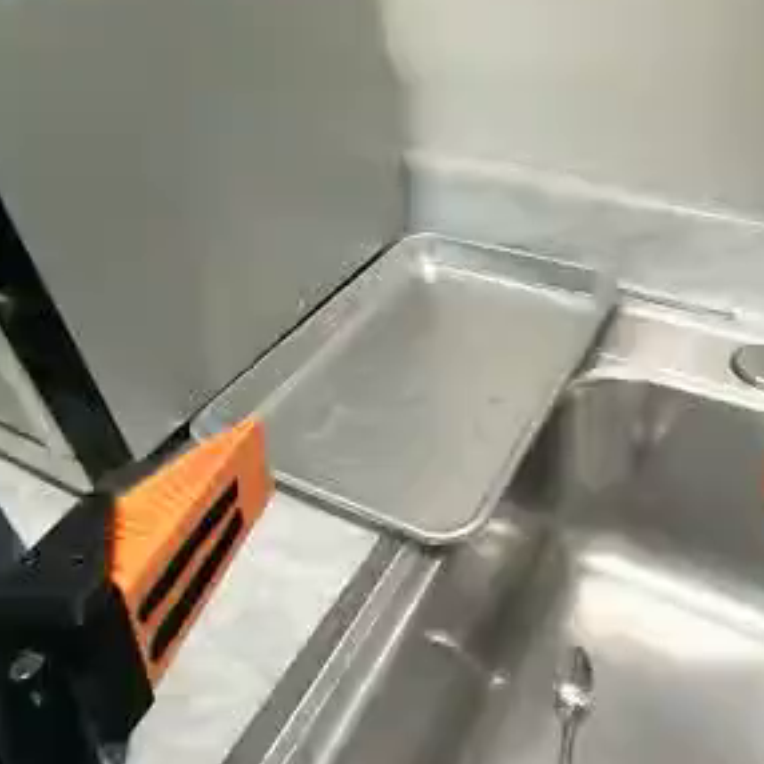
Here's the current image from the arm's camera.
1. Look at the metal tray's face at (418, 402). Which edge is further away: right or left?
Left
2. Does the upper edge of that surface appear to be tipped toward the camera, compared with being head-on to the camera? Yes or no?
No
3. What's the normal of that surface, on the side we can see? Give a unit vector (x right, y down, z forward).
x=-0.13, y=-0.75, z=-0.65
